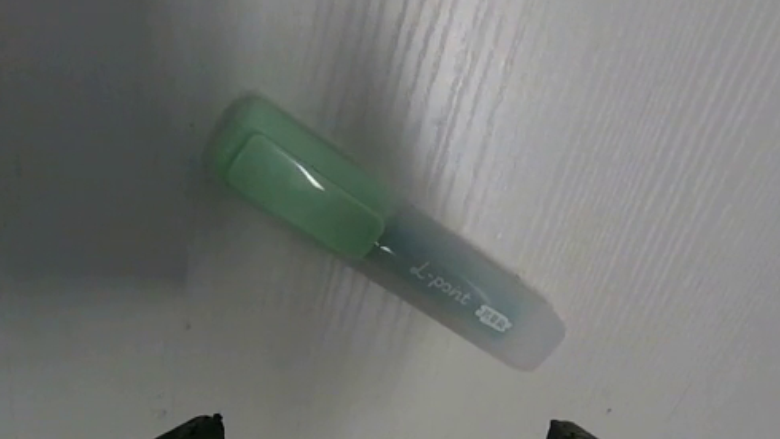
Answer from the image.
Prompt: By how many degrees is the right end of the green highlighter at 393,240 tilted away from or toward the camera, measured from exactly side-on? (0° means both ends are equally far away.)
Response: 27 degrees away

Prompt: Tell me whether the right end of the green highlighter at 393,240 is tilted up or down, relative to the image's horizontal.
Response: Down

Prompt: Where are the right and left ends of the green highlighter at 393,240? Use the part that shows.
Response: 552,352 and 222,122

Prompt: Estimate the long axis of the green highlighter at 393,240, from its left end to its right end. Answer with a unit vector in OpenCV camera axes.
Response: [0.76, 0.53, 0.39]

